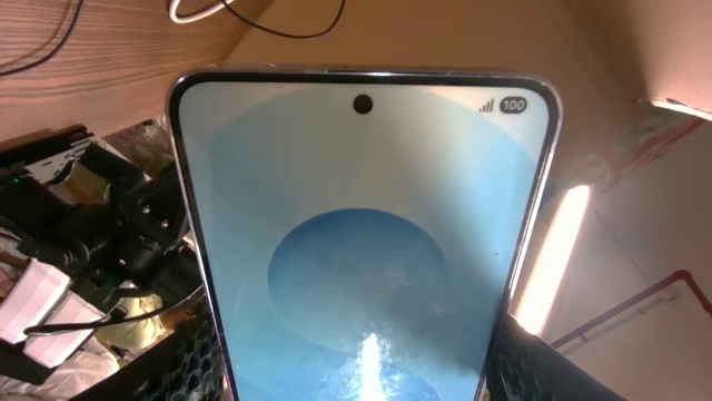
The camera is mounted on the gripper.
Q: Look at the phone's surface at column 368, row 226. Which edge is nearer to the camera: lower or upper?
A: upper
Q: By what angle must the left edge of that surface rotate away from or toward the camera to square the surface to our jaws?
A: 0°
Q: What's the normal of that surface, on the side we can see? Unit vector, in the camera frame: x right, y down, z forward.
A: [-0.01, 0.41, -0.91]
